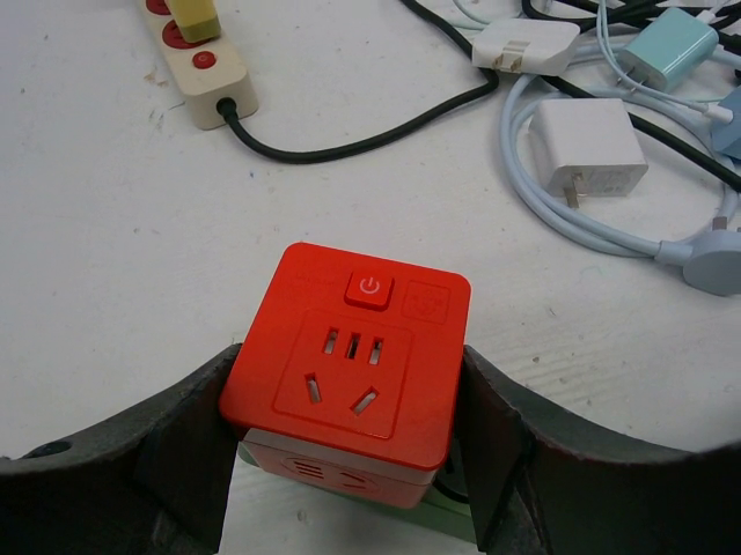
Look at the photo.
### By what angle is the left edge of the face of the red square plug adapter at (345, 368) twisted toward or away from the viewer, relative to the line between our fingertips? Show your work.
Normal (right, down, forward): [0.00, -0.48, -0.88]
Line between the fingertips: [1.00, 0.00, 0.00]
Result: 0°

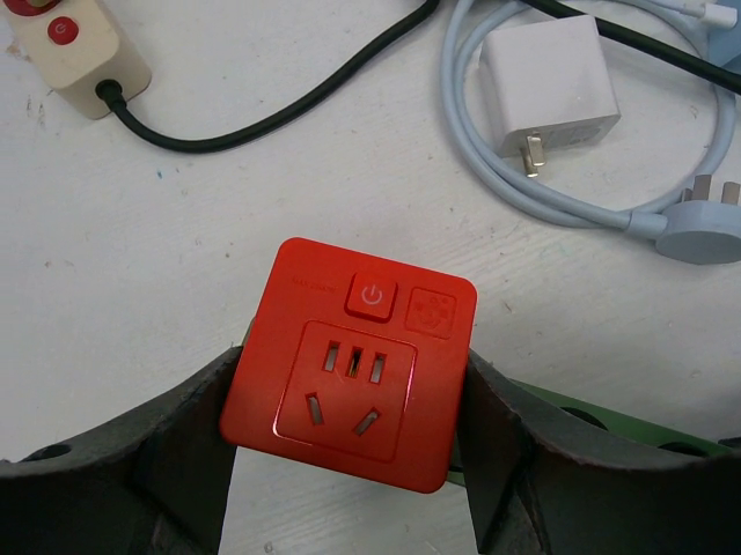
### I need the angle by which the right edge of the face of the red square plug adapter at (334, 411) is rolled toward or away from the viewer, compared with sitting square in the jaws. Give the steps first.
Normal (right, down, forward): [0.01, -0.32, -0.95]
Line between the fingertips: [1.00, 0.00, 0.00]
Result: 0°

